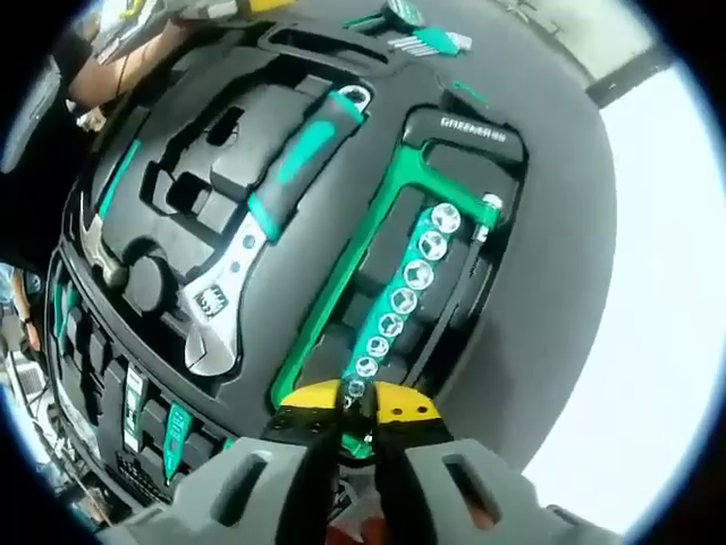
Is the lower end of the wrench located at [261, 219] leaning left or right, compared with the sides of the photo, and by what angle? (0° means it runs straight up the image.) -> 32 degrees left
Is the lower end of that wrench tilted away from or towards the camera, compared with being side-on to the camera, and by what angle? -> 3 degrees towards
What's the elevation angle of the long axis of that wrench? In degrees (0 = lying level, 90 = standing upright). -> 1 degree
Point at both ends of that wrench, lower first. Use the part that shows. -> [190, 371] and [364, 88]
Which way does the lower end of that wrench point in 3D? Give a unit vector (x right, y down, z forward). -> x=-0.51, y=0.86, z=-0.07
